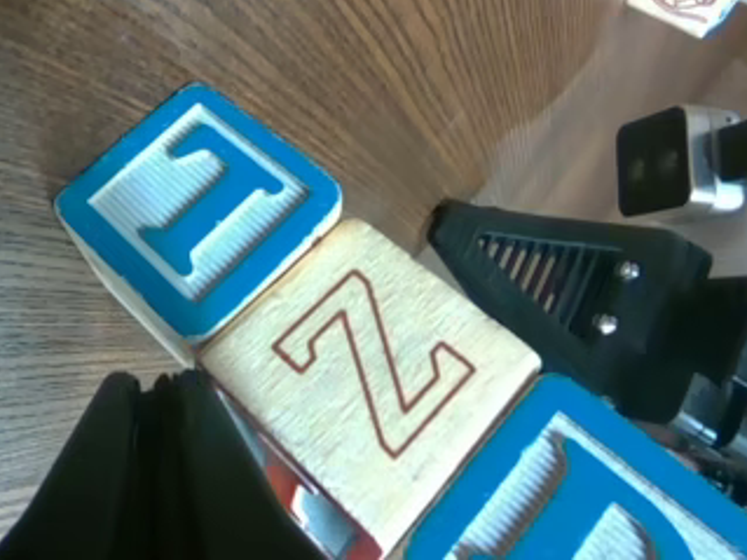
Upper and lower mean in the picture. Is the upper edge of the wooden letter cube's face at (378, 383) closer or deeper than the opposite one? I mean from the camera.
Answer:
deeper
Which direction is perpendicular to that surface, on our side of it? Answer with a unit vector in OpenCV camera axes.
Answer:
[0.10, -0.43, -0.90]
